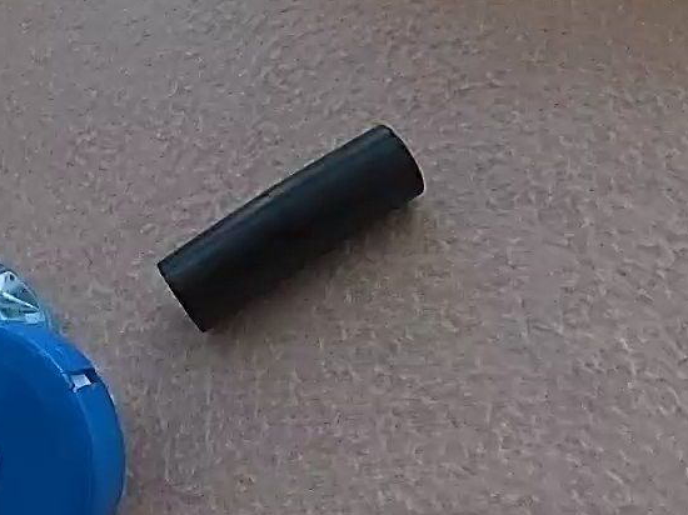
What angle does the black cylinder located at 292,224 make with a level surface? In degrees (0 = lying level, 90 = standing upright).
1°.

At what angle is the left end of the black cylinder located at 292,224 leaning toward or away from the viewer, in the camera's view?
6° toward.

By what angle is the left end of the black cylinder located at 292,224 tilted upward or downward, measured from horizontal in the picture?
33° down.

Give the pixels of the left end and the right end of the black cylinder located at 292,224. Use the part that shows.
179,301 and 408,151

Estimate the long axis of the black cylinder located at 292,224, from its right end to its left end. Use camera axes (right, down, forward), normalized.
(-0.82, 0.55, -0.14)

